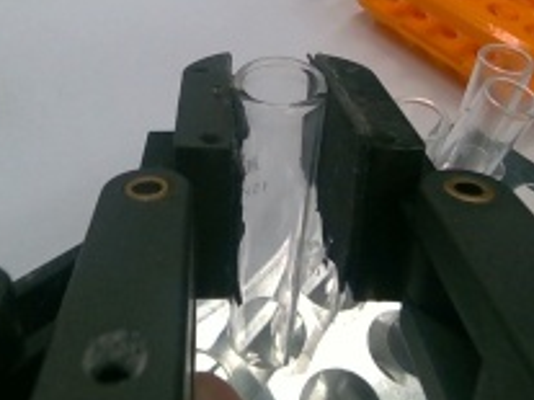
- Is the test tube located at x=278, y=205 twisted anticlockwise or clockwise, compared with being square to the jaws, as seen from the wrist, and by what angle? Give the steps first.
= Ends: upper x=290, y=58; lower x=264, y=366
Axis, lower to upper (right, down, forward): x=0.08, y=-0.88, z=-0.46
Fingers: x=-0.08, y=-0.49, z=0.87
Result: clockwise by 2 degrees
